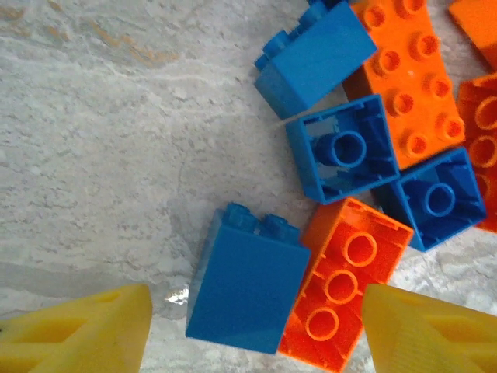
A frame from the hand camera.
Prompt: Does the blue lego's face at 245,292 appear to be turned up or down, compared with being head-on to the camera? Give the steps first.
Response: Normal (right, down, forward): [0.18, 0.12, -0.98]
Result: down

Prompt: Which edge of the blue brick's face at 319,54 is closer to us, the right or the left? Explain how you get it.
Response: Normal (right, down, forward): [0.13, 0.10, -0.99]
Result: left

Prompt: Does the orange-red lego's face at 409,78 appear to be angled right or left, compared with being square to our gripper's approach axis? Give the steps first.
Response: Normal (right, down, forward): [0.14, 0.10, -0.99]
Fingers: [0.02, -0.43, 0.90]
Result: right

